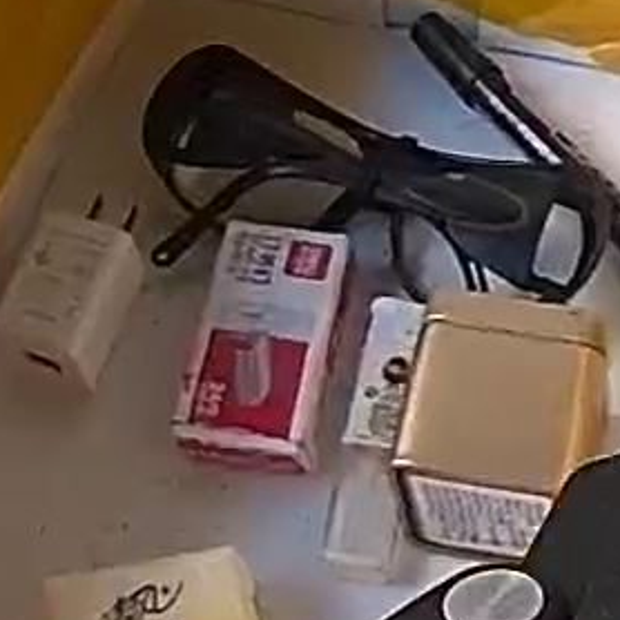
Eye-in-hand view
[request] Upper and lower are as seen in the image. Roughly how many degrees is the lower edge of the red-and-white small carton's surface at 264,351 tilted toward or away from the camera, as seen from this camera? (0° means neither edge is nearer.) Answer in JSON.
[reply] {"direction": "toward", "degrees": 33}
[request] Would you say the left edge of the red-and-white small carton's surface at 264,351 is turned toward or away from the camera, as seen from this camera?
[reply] away
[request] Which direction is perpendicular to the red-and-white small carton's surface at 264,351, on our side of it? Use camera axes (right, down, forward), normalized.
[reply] x=-0.14, y=-0.57, z=-0.81
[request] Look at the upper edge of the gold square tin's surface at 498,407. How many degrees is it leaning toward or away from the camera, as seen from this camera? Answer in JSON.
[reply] {"direction": "away", "degrees": 25}
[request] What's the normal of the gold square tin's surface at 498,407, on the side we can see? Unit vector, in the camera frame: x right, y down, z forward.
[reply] x=-0.15, y=-0.49, z=-0.86
